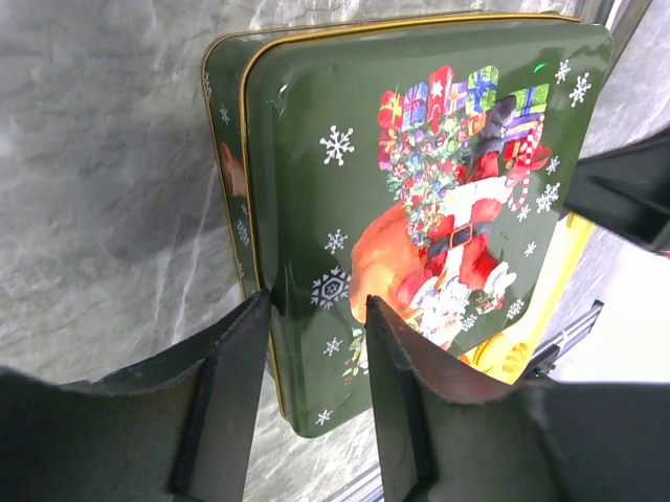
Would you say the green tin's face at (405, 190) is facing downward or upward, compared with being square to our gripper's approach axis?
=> Upward
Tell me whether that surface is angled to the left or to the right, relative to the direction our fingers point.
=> To the right
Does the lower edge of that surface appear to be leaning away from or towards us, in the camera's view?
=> Away from us
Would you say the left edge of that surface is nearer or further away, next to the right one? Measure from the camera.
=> Nearer
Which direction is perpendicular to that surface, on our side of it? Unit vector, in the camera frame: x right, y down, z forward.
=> [0.55, 0.41, -0.72]
